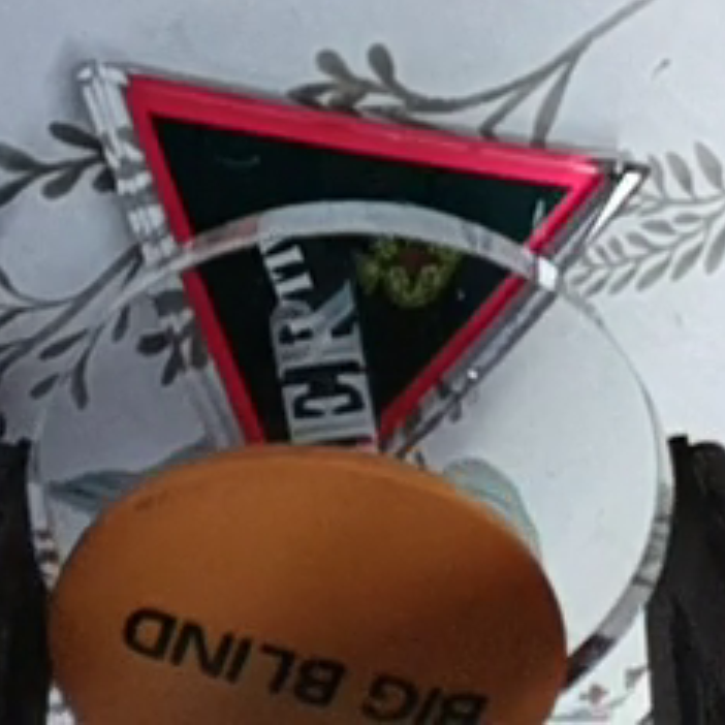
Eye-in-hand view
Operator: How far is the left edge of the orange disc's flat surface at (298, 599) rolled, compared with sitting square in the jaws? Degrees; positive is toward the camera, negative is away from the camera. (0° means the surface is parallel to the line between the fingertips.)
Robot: 0
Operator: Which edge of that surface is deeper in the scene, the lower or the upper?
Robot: The lower edge.
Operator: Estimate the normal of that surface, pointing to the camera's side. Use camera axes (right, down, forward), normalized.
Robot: x=0.01, y=0.33, z=-0.94
